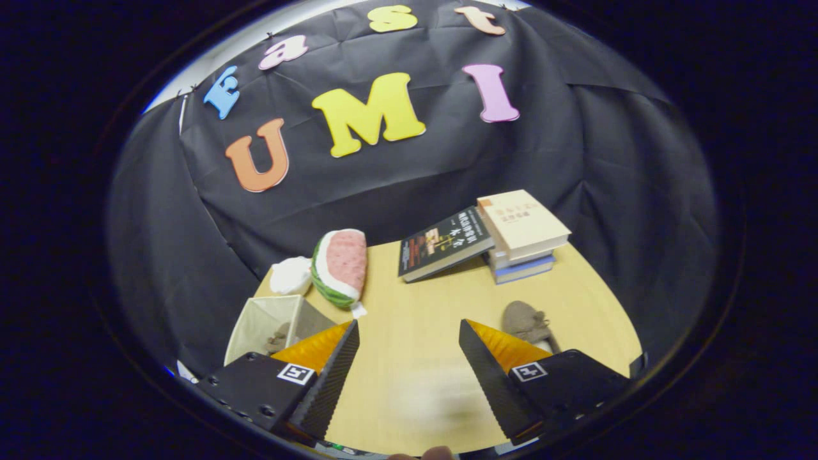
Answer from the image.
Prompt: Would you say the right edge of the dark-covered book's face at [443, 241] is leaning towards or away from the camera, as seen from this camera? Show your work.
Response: Normal (right, down, forward): x=-0.58, y=-0.66, z=-0.48
Result: Towards.

